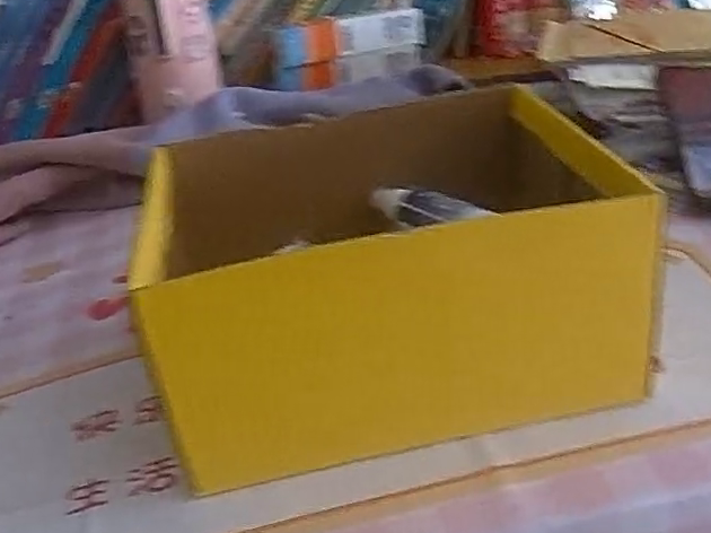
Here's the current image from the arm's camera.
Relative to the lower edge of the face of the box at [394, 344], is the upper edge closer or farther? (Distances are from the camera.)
closer
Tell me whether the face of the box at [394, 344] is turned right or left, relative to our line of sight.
right
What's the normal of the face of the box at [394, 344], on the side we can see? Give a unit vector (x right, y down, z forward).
[0.17, 0.44, -0.88]
